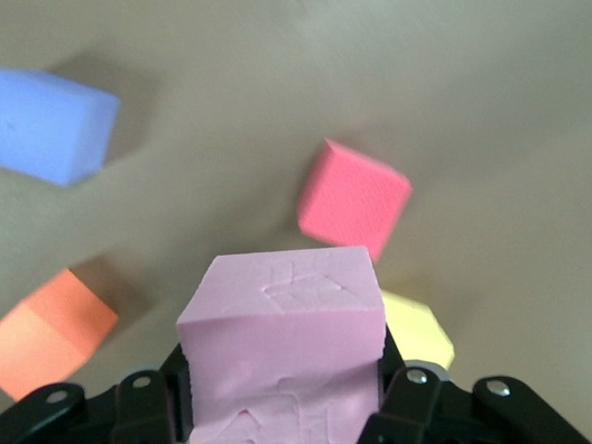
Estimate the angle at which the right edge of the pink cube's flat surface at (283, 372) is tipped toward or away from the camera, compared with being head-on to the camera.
4 deg toward
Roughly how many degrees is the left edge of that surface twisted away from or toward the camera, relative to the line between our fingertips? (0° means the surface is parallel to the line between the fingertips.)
0 deg
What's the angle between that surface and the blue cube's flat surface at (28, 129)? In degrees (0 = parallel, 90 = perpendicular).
8 deg
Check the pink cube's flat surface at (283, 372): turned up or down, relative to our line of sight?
down
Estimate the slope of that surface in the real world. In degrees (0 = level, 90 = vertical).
10 deg
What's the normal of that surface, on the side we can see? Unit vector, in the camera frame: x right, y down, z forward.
x=-0.04, y=0.15, z=-0.99
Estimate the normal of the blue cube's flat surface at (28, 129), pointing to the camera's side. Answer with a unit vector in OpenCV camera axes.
x=0.00, y=0.29, z=-0.96
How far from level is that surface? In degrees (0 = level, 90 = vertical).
1 deg
